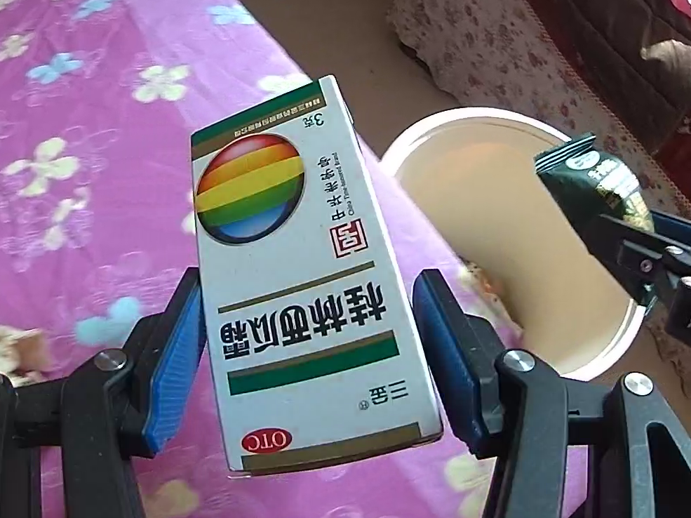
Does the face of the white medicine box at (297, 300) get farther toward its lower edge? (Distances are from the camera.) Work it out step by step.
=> Normal (right, down, forward): (-0.25, -0.32, -0.91)
Result: no
